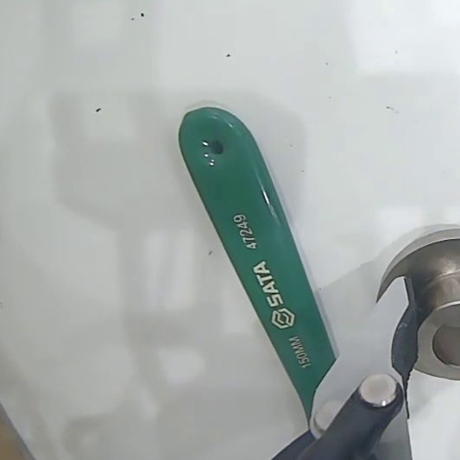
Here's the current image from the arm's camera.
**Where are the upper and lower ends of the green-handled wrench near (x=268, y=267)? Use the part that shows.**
(x=199, y=108) and (x=332, y=405)

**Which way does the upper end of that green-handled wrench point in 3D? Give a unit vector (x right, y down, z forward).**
[-0.37, -0.92, -0.11]

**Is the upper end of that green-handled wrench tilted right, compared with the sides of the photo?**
No

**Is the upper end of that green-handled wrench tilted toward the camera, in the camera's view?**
Yes

